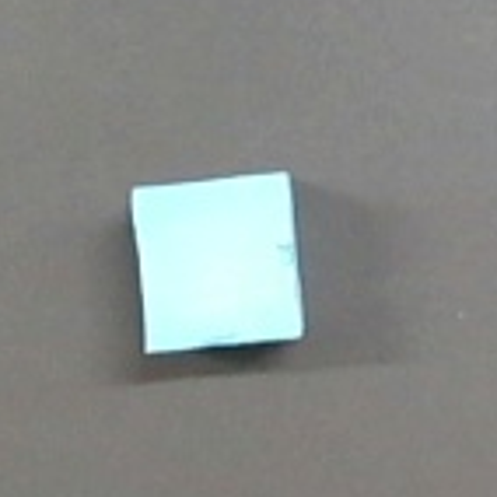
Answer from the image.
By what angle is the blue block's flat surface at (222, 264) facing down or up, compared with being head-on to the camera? up by 1 deg
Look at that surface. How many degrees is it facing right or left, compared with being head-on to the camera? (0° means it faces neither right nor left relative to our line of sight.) left by 2 deg
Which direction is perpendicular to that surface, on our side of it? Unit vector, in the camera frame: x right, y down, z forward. (-0.01, -0.02, -1.00)
